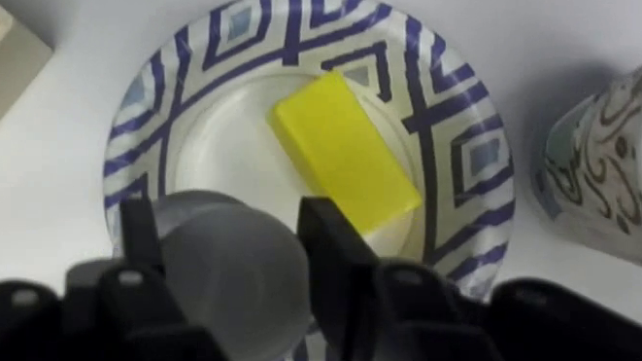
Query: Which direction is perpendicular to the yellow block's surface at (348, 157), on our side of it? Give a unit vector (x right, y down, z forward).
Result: x=0.12, y=-0.04, z=-0.99
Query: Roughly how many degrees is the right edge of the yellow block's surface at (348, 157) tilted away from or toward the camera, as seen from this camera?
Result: 9 degrees away
